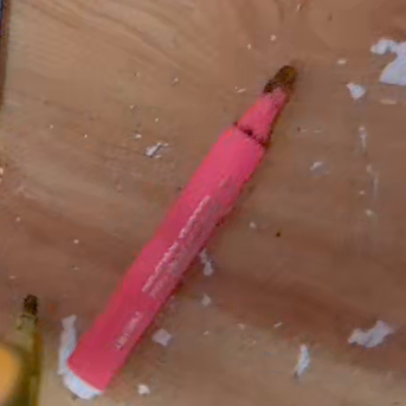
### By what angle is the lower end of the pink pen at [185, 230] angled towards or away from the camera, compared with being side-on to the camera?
4° away from the camera

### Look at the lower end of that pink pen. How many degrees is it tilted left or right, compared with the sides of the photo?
34° left

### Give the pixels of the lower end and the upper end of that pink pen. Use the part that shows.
[77, 388] and [295, 69]

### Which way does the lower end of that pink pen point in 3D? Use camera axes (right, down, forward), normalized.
[-0.58, 0.81, 0.02]

